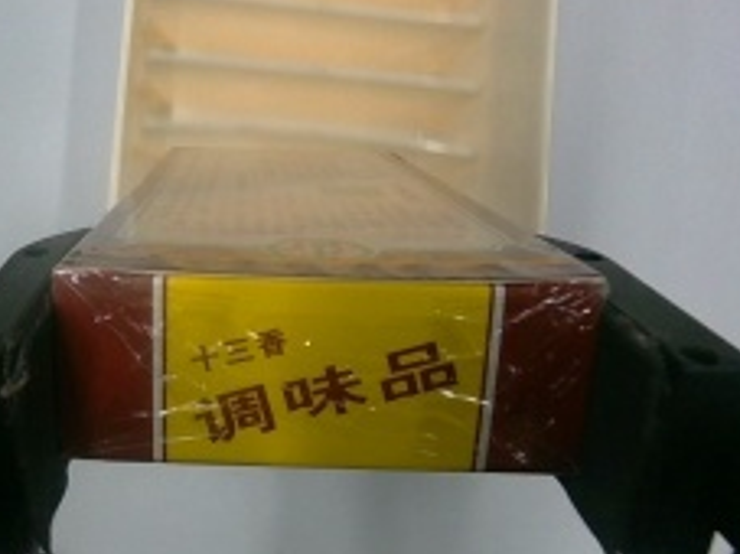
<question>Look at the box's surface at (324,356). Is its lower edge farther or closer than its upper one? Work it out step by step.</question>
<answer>Normal (right, down, forward): [0.16, 0.31, -0.94]
Result: Farther.</answer>
